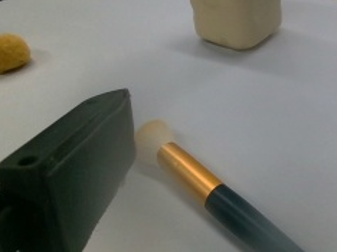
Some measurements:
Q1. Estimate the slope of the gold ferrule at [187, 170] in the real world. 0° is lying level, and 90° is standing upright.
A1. 4°

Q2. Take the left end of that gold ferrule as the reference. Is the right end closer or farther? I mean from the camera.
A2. closer

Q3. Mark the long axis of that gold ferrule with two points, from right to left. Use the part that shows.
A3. [212, 192] and [161, 148]

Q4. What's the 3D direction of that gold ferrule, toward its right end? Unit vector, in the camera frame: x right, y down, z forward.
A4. (0.59, 0.48, -0.65)

